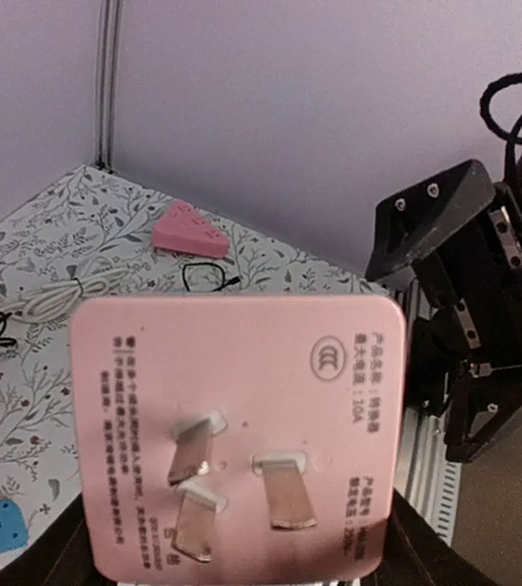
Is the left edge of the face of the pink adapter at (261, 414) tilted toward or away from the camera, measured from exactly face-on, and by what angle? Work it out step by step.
Normal (right, down, forward): [0.07, 0.03, -1.00]
Result: toward the camera by 4°

